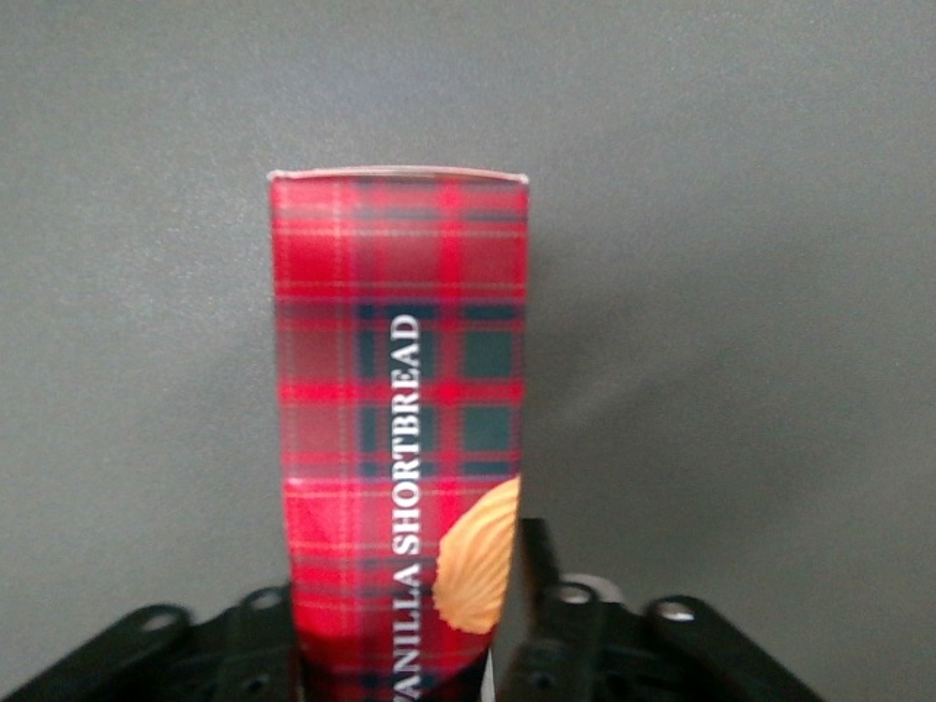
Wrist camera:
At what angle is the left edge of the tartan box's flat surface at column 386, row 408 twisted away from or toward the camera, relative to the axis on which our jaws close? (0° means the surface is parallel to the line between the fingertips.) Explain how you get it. Normal (right, down, forward): (0.08, 0.17, -0.98)
Line between the fingertips: (1.00, -0.01, 0.00)
Result: 5° toward
